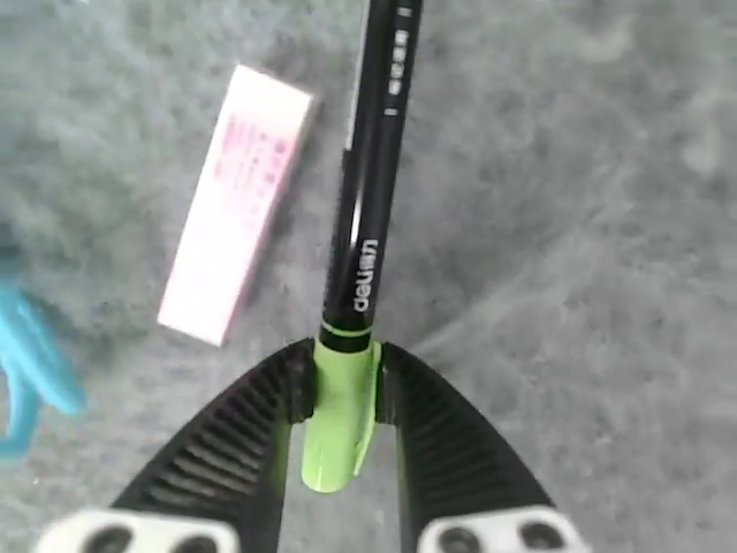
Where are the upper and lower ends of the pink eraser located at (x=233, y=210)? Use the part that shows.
(x=276, y=79) and (x=189, y=339)
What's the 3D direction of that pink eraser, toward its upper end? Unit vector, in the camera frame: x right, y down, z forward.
(0.39, -0.85, -0.35)
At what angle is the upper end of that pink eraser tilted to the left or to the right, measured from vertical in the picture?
18 deg to the right
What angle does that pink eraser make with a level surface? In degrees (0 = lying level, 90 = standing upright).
0 deg
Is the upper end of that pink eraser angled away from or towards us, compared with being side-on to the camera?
Towards us
